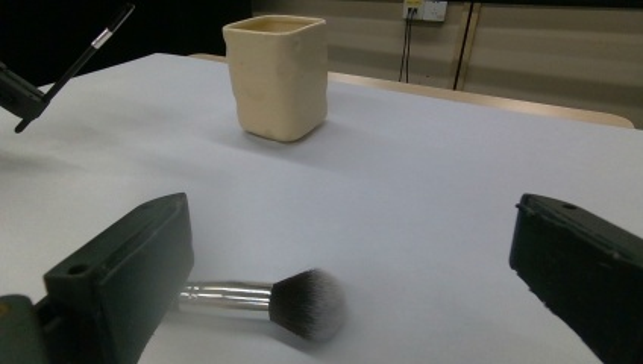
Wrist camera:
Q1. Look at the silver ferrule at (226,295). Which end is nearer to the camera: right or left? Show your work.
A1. Ends: right (269,297); left (180,292)
Axis, left to right (right, down, forward): x=0.98, y=-0.02, z=-0.21
Result: The right end

